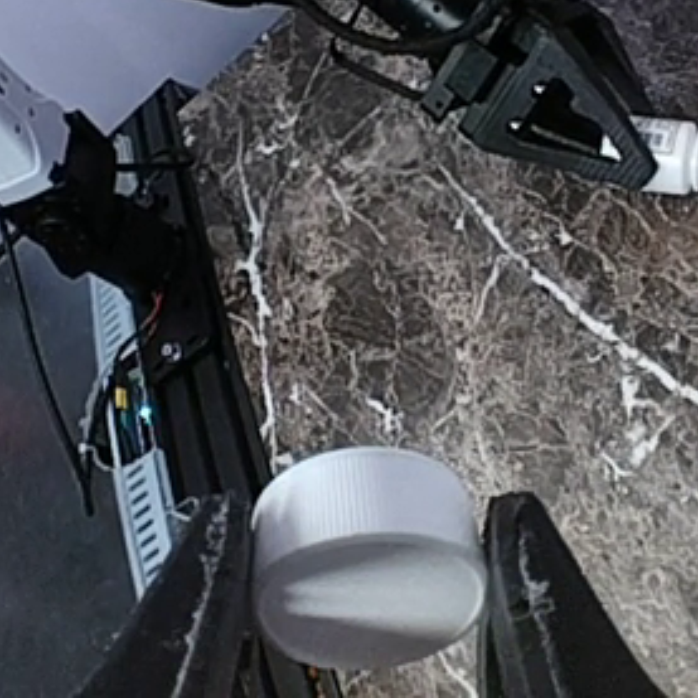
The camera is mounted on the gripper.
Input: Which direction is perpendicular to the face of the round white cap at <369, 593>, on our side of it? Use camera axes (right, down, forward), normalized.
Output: (0.03, 0.53, -0.85)
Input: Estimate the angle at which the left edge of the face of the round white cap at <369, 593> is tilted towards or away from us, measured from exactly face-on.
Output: 5° towards us.
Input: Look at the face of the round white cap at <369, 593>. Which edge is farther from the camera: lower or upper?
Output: The lower edge.
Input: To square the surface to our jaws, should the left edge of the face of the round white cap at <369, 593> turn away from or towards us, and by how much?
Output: Turn it 3° away from us.
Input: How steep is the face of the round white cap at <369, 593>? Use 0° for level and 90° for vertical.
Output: 65°.
